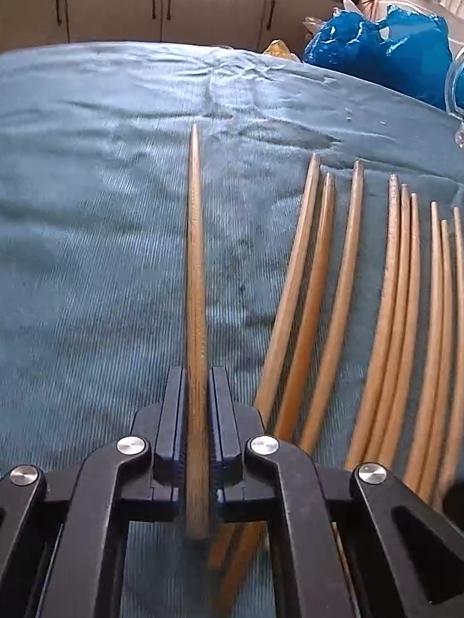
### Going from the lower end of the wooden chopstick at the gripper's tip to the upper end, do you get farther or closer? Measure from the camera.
Farther.

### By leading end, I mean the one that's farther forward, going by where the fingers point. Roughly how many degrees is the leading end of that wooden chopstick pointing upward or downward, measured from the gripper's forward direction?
Upward by 40°.

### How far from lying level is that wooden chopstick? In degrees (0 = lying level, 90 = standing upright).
1°.

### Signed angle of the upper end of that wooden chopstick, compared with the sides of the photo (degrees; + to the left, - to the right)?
1

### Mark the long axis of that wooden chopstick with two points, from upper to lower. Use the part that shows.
[194, 124] and [198, 539]

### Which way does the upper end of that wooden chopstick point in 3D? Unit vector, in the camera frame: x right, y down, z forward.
x=-0.06, y=-0.85, z=0.52

